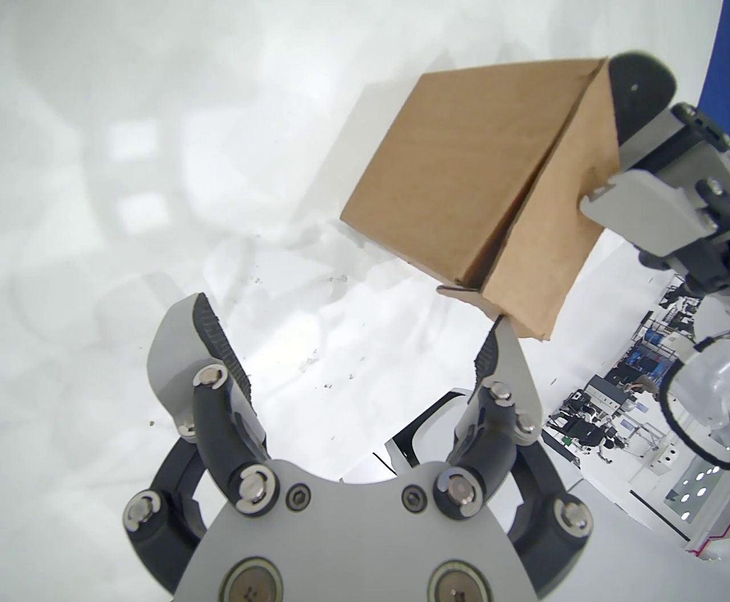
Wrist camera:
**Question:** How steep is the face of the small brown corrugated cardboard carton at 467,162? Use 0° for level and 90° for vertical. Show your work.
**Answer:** Normal (right, down, forward): [-0.64, -0.24, -0.73]
Up: [0.53, 0.48, -0.70]
Result: 87 degrees

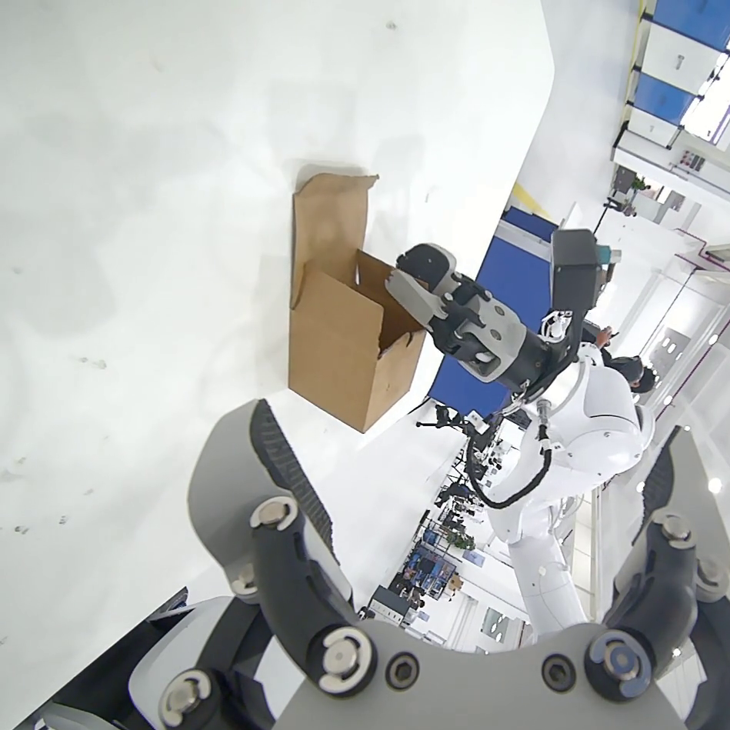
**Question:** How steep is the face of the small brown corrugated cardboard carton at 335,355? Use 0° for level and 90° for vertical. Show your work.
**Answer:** Normal (right, down, forward): [-0.49, 0.42, -0.77]
Up: [0.80, 0.45, -0.39]
Result: 84 degrees

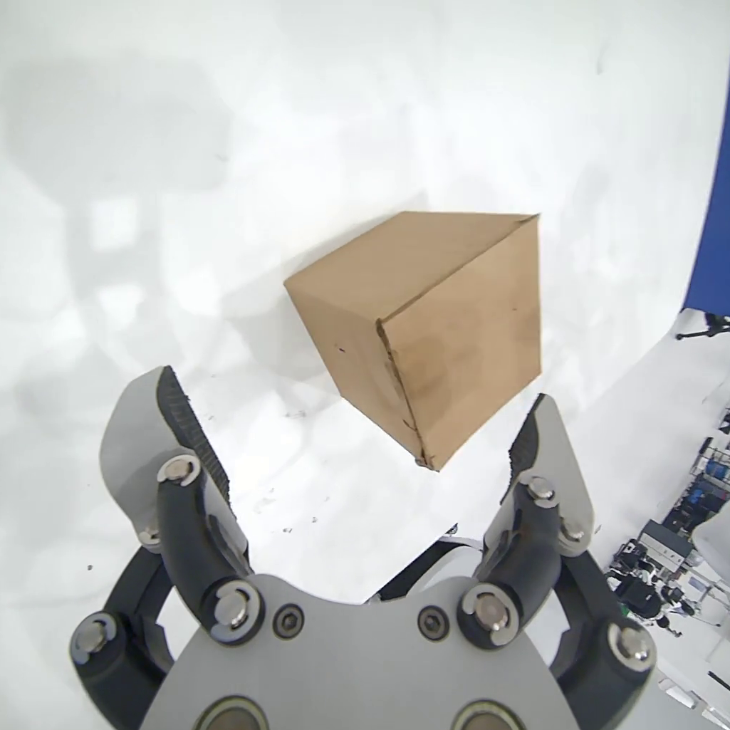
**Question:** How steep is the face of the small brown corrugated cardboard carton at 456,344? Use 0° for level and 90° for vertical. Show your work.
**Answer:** Normal (right, down, forward): [0.54, 0.33, -0.77]
Up: [0.54, 0.34, -0.77]
Result: 1 degree

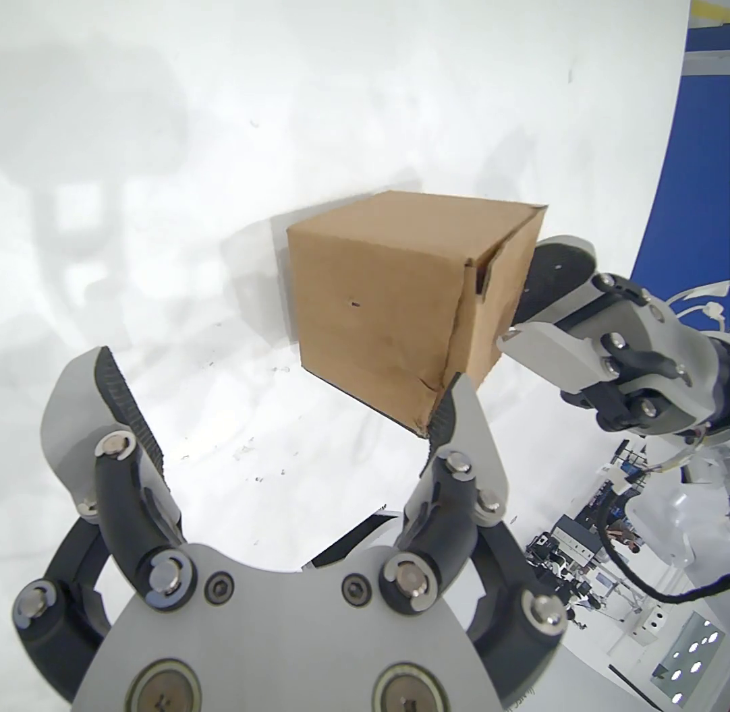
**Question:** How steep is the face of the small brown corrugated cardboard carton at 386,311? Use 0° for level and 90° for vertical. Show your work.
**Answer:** Normal (right, down, forward): [-0.54, 0.48, -0.69]
Up: [0.66, 0.40, -0.64]
Result: 74 degrees

